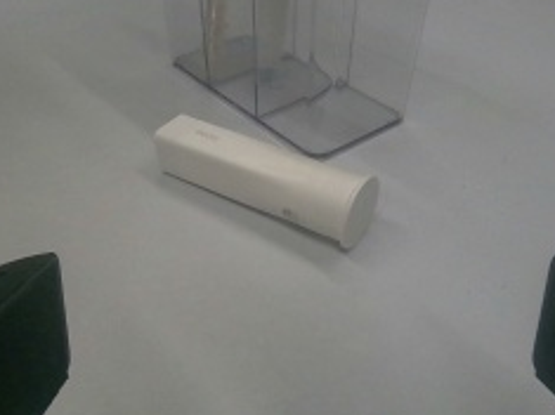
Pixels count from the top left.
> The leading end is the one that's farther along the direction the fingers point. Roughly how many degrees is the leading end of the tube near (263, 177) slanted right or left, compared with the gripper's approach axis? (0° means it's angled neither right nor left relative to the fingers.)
54 degrees left
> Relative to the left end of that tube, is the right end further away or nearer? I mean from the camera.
nearer
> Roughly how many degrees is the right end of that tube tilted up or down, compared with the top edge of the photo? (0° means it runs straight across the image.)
22 degrees down
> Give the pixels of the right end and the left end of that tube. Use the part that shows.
(372, 220) and (155, 134)
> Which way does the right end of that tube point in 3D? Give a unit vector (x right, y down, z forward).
(0.82, 0.35, -0.45)
